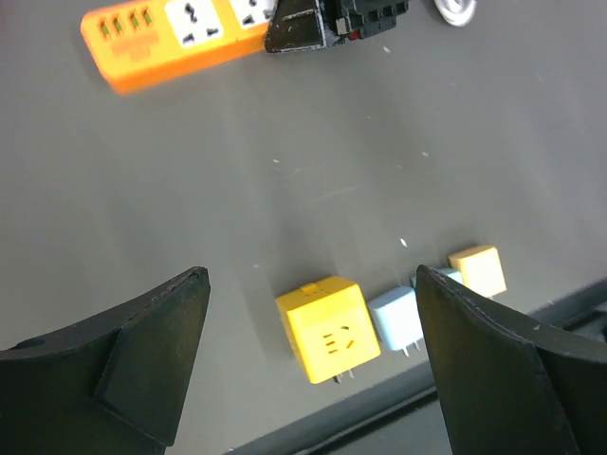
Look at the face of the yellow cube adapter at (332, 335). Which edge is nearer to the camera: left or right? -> The left edge.
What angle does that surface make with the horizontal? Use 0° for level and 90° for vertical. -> 1 deg.
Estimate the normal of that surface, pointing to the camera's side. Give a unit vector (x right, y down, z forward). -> (0.25, -0.04, -0.97)
